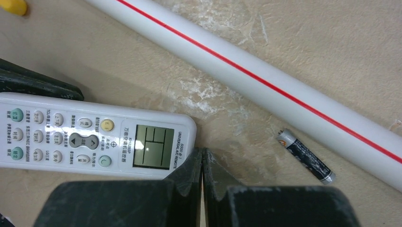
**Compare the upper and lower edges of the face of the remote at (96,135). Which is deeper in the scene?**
lower

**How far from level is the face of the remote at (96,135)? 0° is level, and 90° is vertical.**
24 degrees

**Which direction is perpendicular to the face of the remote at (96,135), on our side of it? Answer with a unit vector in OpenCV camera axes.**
(0.10, 0.14, -0.98)

